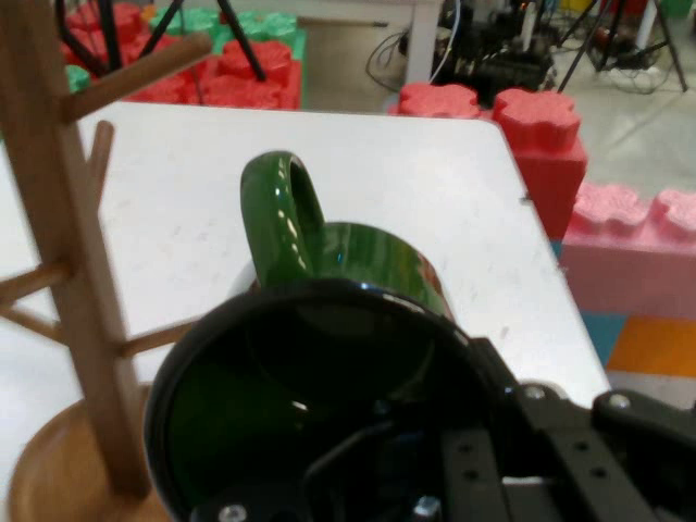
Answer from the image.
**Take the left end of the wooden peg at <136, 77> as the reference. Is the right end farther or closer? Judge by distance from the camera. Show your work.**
Ends: right <211, 41>; left <59, 114>
Axis, left to right (right, down, forward): x=0.90, y=-0.30, z=-0.32
Result: closer

